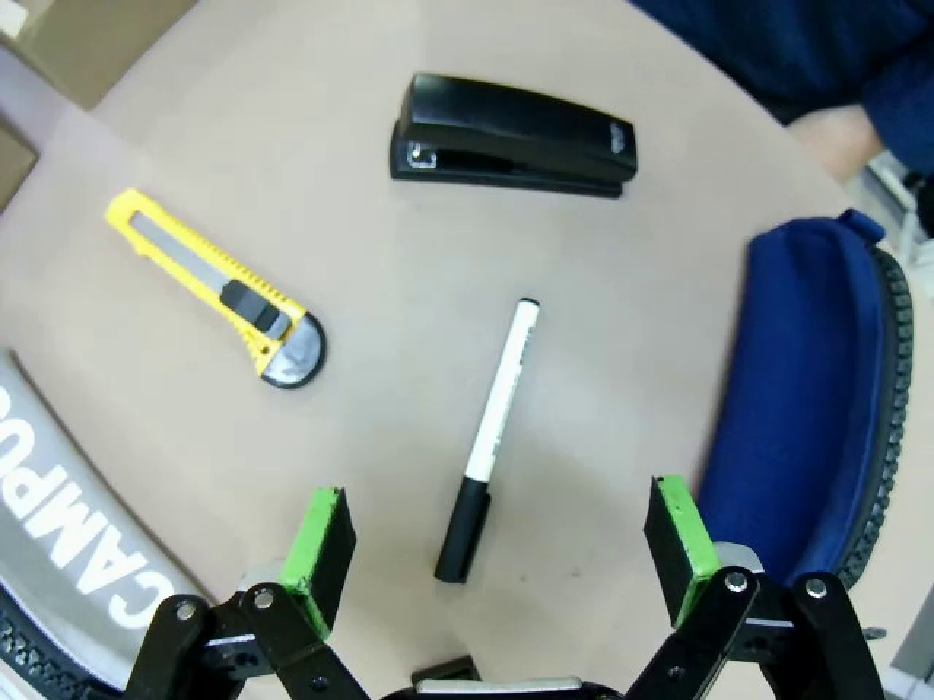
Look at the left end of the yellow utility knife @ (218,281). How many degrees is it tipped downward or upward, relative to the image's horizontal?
Up by 39 deg.

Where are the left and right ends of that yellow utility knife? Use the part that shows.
(116,195) and (323,364)

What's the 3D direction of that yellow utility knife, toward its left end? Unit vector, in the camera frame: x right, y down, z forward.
[-0.80, -0.59, -0.02]

